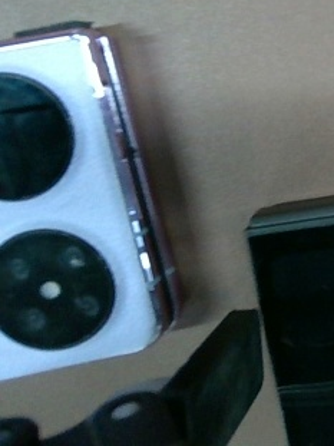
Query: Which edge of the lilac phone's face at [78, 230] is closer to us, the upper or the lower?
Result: upper
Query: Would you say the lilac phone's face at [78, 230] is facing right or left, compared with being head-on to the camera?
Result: left
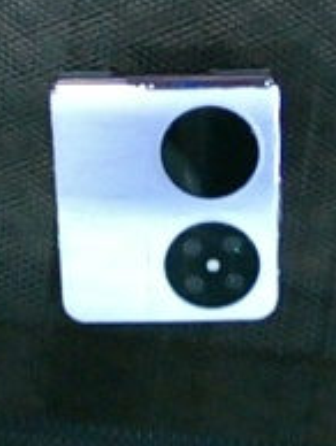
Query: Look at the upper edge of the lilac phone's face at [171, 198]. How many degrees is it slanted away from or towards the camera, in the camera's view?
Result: towards by 23 deg
